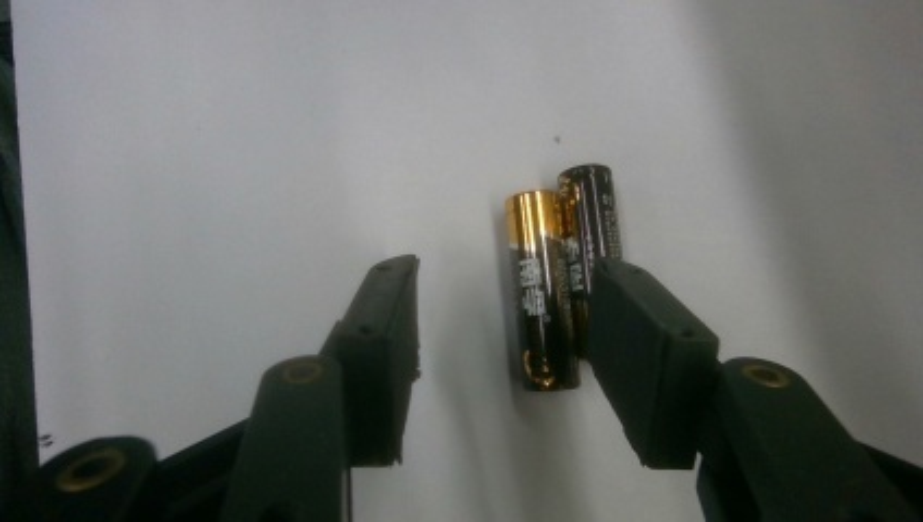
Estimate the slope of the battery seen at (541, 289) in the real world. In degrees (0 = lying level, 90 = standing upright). 4°.
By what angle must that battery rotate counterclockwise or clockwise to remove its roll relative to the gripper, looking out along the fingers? Turn it 5° CW.
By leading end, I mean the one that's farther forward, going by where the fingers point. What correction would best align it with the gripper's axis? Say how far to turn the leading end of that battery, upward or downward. Turn it 67° down.
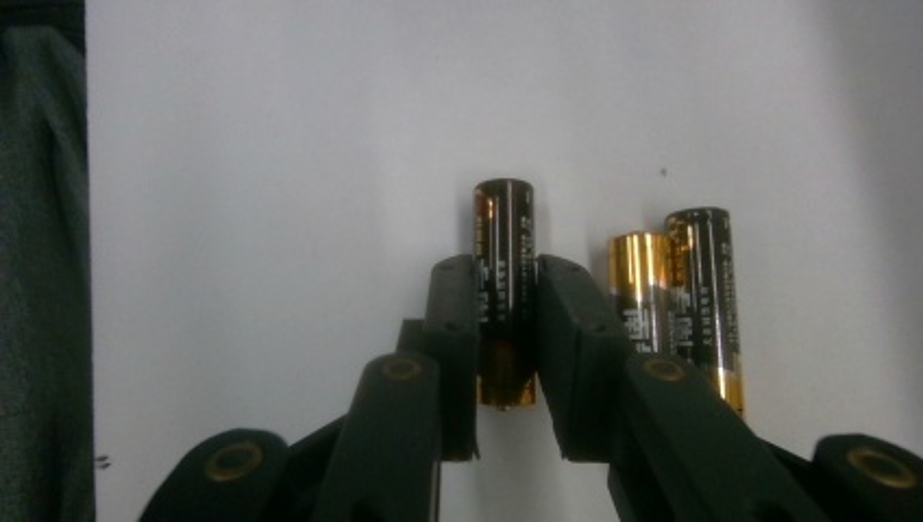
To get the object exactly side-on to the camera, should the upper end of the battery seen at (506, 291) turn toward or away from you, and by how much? Turn it 8° toward me.
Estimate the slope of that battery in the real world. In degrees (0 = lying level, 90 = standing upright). 3°.
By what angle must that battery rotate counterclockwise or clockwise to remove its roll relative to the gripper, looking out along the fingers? Turn it 1° CW.
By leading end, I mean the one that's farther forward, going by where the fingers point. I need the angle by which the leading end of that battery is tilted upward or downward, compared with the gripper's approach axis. 61° up.
